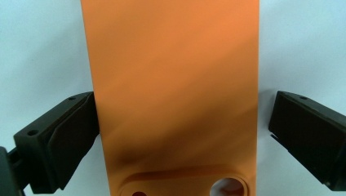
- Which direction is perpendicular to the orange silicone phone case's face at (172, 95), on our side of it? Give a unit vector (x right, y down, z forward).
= (0.01, 0.22, -0.97)
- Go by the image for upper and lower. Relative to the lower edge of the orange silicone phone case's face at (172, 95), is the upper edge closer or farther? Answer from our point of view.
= Closer.
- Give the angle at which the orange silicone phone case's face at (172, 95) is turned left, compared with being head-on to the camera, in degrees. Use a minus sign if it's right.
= 0
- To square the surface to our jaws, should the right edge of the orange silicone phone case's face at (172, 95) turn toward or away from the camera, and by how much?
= Turn it toward the camera by 1 deg.
